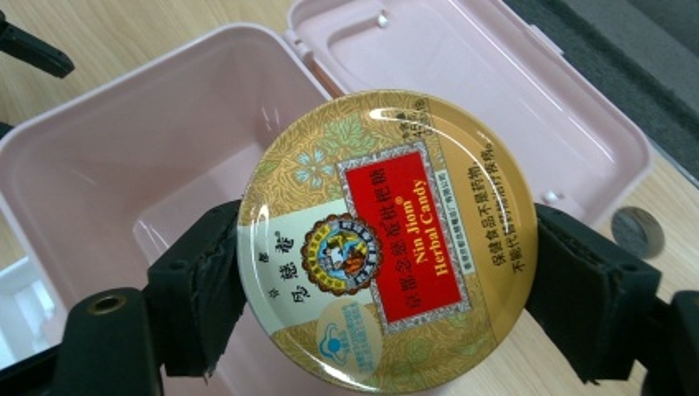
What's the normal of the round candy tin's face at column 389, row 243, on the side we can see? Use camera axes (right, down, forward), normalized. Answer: (0.04, -0.05, -1.00)
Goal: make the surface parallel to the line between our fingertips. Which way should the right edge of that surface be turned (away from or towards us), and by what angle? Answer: Turn it towards us by 2 deg.
